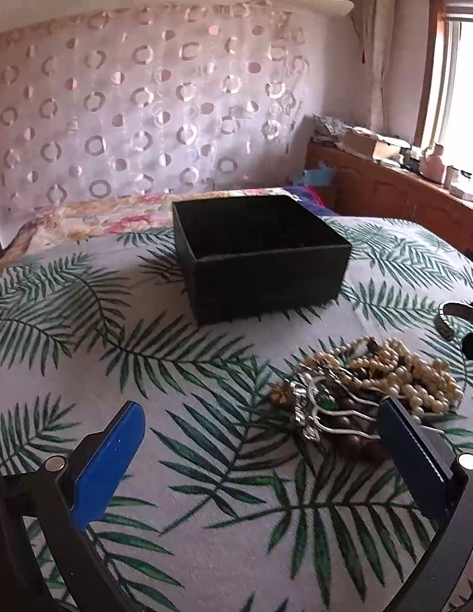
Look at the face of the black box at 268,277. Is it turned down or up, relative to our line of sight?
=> down
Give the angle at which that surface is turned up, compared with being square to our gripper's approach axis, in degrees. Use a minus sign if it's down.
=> -29
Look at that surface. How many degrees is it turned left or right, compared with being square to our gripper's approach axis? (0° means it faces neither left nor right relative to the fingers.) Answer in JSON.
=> {"direction": "right", "degrees": 24}
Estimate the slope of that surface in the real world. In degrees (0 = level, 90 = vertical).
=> 89°
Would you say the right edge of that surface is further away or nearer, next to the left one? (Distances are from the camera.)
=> further away
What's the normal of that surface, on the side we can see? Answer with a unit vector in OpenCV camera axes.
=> (0.30, 0.62, -0.72)
